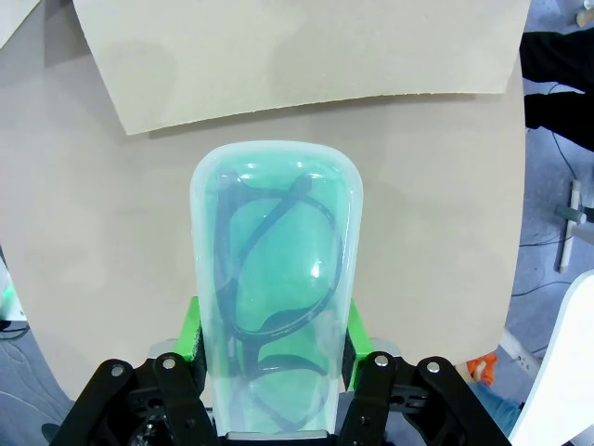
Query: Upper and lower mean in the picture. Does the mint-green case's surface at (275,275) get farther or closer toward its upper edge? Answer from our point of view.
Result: closer
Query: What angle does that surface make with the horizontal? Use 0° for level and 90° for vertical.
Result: 9 degrees
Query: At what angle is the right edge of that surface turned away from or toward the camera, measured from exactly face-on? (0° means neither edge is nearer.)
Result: 0 degrees
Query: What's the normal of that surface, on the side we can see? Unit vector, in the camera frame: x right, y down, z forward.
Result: x=0.06, y=0.14, z=-0.99
